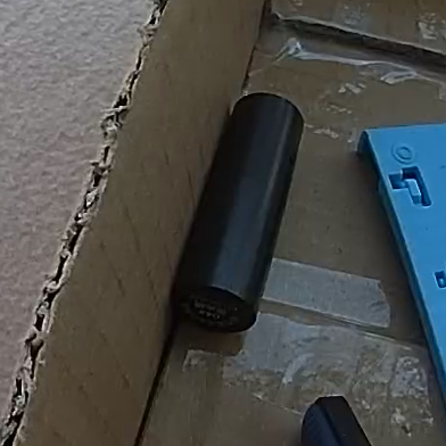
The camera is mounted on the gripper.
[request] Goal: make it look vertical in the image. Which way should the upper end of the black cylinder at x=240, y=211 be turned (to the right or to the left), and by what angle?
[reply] turn it 14 deg left
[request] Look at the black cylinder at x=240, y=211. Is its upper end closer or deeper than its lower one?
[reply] deeper
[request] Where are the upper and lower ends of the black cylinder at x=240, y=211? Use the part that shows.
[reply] x=268, y=93 and x=210, y=329
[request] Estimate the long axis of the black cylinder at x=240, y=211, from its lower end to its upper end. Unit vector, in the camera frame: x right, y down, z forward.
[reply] [0.22, -0.82, 0.54]
